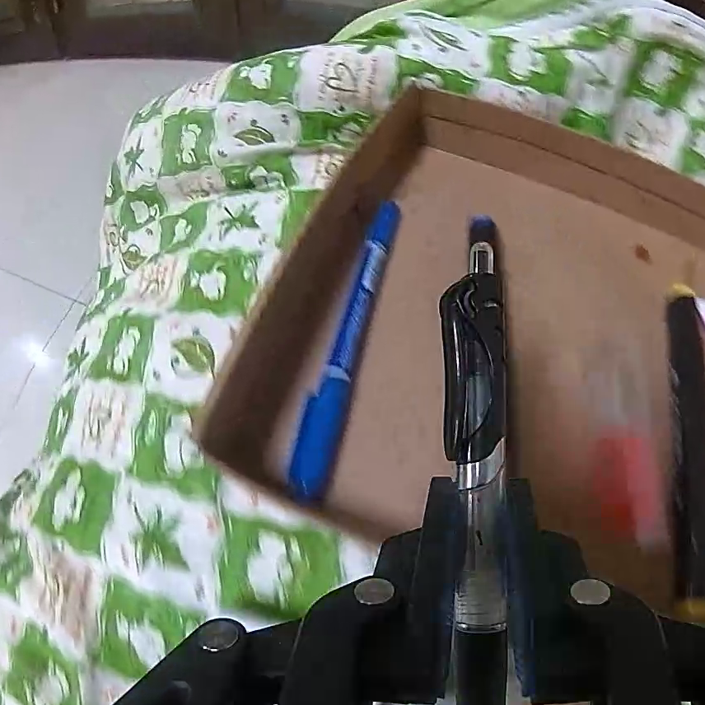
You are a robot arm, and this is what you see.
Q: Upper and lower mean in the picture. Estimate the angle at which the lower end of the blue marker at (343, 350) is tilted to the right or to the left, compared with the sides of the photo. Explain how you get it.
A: Ends: lower (303, 502); upper (392, 201)
Result: 17 degrees to the left.
